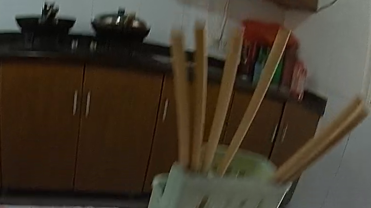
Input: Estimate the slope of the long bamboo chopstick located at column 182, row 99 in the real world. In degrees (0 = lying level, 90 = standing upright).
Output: 60 deg
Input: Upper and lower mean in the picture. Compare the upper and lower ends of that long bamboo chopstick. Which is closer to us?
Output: Upper
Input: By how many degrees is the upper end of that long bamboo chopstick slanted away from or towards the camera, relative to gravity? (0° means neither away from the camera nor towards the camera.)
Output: 28 deg towards
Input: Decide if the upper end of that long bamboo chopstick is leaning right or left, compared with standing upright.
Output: Left
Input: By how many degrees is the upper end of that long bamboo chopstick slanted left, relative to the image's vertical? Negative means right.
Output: 4
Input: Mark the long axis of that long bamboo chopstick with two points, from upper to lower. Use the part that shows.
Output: column 175, row 29 and column 184, row 169
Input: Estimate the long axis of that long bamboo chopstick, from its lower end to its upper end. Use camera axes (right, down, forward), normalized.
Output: x=-0.01, y=-0.81, z=-0.59
